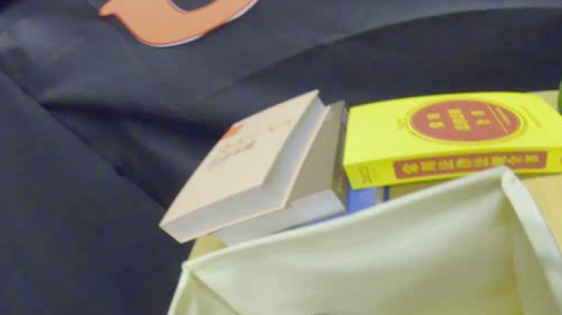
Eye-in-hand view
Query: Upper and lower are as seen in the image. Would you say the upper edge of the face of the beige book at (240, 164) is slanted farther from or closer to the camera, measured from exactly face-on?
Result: farther from the camera
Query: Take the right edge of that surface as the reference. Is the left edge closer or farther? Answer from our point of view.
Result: farther
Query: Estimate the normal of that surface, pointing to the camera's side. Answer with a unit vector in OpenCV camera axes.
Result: [-0.51, -0.77, -0.39]
